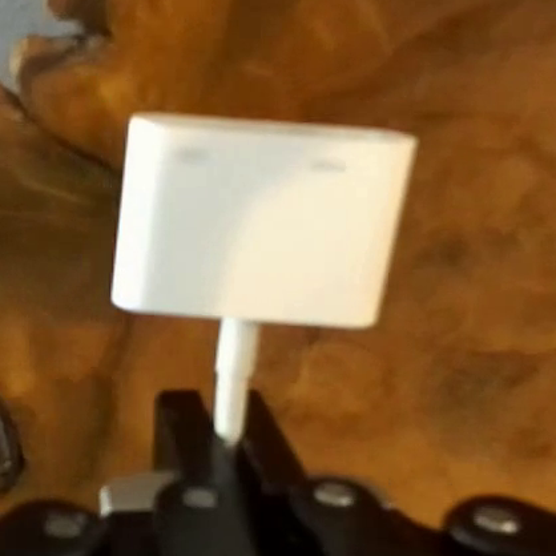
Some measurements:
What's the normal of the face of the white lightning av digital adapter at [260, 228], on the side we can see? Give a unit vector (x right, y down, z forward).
(0.14, 0.31, -0.94)
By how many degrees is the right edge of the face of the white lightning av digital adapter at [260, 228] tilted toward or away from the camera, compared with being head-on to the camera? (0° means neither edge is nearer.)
7° away.
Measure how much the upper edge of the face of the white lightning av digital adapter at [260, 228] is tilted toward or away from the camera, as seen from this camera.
15° toward.
